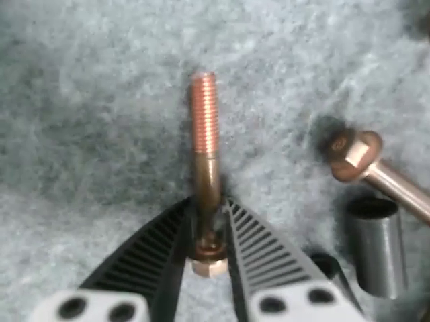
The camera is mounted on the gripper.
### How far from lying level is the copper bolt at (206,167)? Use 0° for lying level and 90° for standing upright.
0°

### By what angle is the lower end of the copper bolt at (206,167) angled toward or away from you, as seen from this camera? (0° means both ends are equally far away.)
20° away

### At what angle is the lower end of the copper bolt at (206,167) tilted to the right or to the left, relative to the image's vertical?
2° right

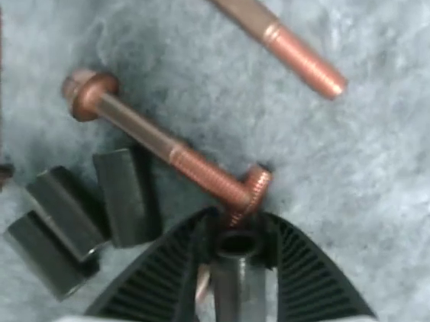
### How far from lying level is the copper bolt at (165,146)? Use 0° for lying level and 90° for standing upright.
5°

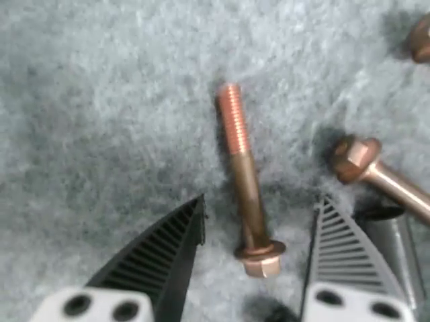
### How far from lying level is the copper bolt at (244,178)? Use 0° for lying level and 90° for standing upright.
2°

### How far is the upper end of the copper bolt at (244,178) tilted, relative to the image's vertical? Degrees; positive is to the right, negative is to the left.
-11

